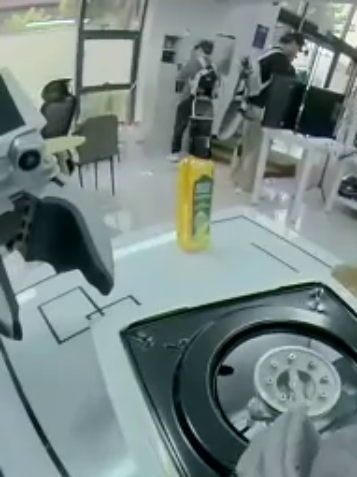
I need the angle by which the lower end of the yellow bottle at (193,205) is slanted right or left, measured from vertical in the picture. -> Left by 3 degrees.
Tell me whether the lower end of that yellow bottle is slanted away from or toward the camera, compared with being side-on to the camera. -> Away.
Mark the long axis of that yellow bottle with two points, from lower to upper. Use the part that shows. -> (192,251) and (197,156)
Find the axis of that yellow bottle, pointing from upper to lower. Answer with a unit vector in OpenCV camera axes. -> x=0.00, y=0.91, z=0.42
